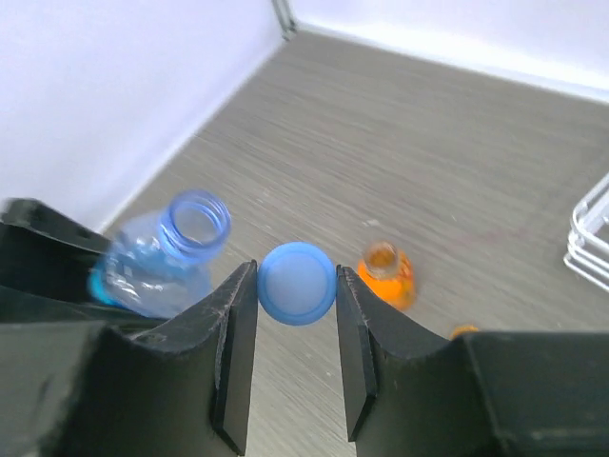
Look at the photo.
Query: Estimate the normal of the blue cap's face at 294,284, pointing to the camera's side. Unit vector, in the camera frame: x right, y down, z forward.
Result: x=0.03, y=-0.16, z=-0.99
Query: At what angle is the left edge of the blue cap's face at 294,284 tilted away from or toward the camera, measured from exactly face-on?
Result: 0°
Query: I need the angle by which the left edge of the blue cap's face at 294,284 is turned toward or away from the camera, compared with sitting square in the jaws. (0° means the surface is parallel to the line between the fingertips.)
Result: Toward the camera by 2°
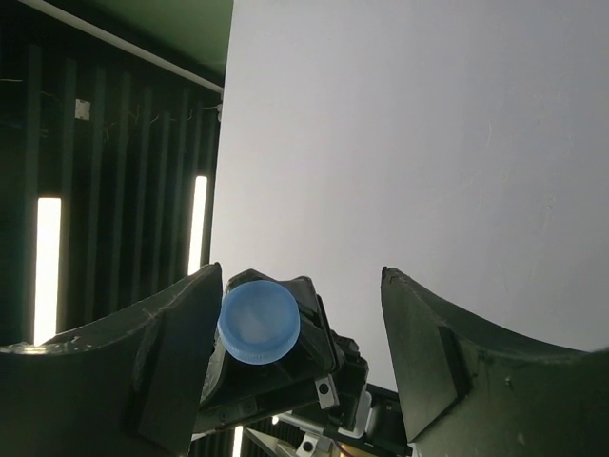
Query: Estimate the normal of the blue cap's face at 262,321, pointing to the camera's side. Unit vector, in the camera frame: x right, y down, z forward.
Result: x=0.25, y=-0.19, z=-0.95
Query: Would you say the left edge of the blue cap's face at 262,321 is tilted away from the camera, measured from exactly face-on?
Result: No
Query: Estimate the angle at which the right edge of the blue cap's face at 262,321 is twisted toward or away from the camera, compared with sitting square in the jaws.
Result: Away from the camera by 14°
